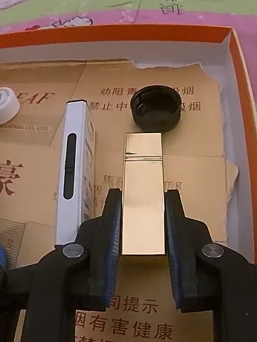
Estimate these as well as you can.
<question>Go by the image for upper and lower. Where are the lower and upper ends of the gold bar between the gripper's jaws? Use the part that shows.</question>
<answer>(142,255) and (143,133)</answer>
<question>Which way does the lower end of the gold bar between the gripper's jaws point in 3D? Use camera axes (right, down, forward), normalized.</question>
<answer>x=-0.04, y=0.86, z=-0.52</answer>
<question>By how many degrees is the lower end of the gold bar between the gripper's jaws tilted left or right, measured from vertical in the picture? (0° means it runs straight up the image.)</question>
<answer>0 degrees</answer>
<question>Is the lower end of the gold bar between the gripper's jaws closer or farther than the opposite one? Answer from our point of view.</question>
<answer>closer</answer>
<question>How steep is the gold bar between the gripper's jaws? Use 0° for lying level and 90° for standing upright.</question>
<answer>0 degrees</answer>
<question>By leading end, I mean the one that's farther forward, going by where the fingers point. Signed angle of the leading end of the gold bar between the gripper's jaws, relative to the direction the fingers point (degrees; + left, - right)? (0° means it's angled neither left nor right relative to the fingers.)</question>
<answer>0</answer>
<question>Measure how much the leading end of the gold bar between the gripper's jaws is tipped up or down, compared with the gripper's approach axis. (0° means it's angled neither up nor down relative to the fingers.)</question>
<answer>35 degrees up</answer>
